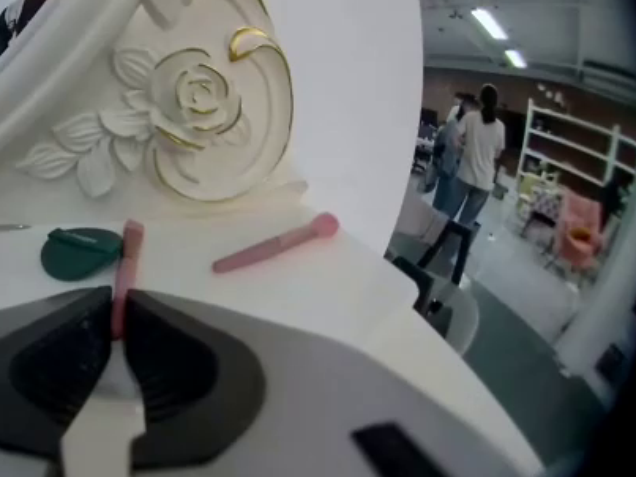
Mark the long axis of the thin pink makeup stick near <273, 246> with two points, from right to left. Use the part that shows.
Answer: <337, 219> and <212, 268>
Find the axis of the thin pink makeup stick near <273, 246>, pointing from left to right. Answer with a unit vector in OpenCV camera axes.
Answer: [0.58, -0.28, 0.77]
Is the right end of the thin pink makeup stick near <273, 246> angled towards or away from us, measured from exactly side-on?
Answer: away
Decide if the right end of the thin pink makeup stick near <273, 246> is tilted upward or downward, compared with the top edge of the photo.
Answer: up
